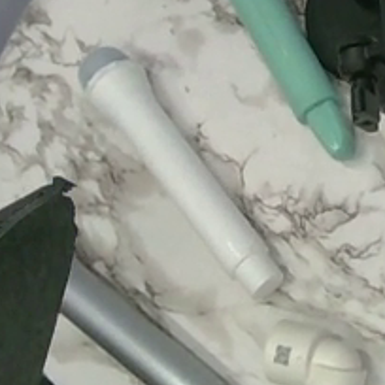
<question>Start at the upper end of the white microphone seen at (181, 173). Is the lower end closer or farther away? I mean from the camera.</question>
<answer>Closer</answer>
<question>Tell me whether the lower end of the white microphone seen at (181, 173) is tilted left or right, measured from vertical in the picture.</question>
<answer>Right</answer>
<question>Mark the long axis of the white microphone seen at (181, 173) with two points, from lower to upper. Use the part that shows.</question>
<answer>(271, 293) and (91, 51)</answer>
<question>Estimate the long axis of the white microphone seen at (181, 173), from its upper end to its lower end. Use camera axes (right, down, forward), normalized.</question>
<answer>[0.53, 0.71, -0.46]</answer>
